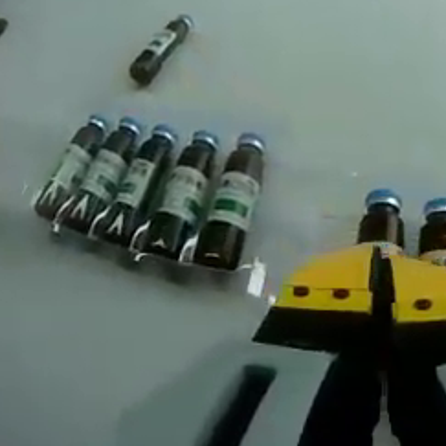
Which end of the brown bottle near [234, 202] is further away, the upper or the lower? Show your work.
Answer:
Ends: upper [257, 136]; lower [214, 269]
Axis, lower to upper (right, down, forward): x=0.30, y=-0.84, z=0.46
Result: upper
